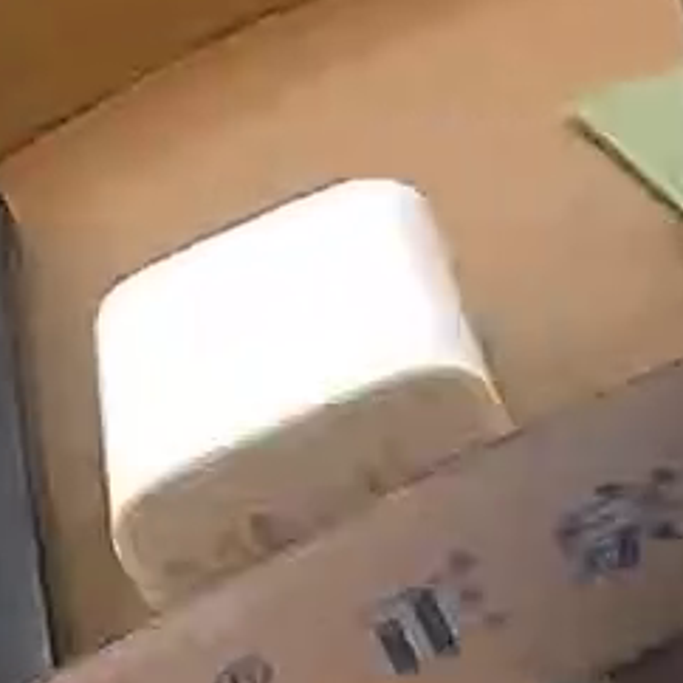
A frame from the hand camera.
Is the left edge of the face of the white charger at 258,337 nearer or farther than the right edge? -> Farther.
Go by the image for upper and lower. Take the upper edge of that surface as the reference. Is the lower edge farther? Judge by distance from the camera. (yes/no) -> No.
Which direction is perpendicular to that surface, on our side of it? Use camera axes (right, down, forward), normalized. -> (-0.34, -0.73, -0.59)
